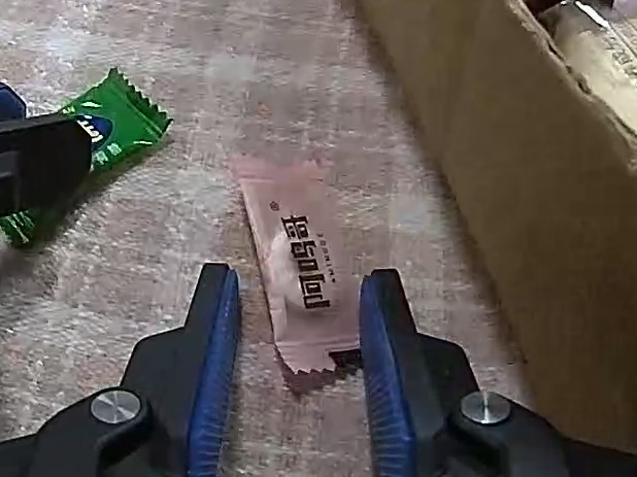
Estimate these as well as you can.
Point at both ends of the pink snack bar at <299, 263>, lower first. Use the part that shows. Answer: <324, 376> and <275, 148>
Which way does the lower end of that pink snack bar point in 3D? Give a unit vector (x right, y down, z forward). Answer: x=0.21, y=0.86, z=-0.46
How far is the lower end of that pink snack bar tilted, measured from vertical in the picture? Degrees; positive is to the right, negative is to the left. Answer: 12
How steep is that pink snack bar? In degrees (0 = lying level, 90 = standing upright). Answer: 1 degree
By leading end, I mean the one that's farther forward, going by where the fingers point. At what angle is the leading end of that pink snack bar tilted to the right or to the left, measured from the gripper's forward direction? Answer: To the left by 13 degrees
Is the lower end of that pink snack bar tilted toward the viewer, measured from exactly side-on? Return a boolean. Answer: True
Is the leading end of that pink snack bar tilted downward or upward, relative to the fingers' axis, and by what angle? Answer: Upward by 36 degrees
